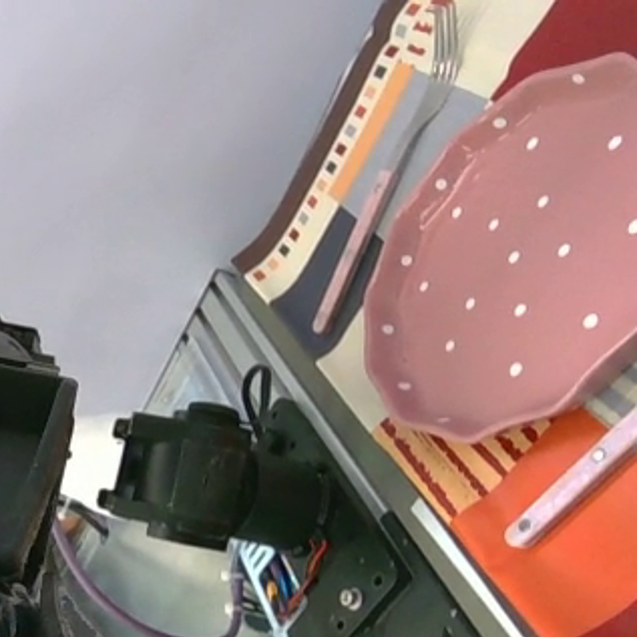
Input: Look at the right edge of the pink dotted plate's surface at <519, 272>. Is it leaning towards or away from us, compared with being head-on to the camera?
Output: towards
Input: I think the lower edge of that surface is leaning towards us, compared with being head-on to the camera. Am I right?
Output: yes
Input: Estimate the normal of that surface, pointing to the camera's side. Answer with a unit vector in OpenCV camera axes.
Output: [-0.80, -0.27, -0.54]
